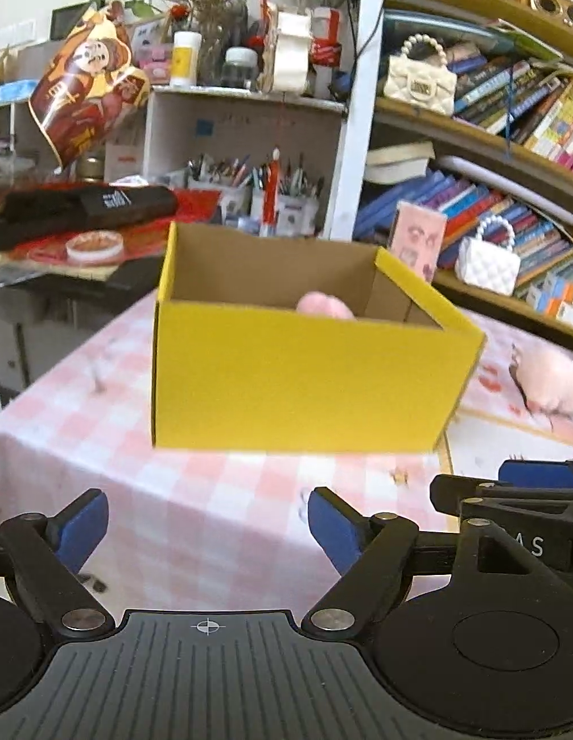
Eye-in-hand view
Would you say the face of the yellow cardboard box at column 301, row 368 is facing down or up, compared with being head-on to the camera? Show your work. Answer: Normal (right, down, forward): [0.18, 0.55, -0.81]
Result: Down
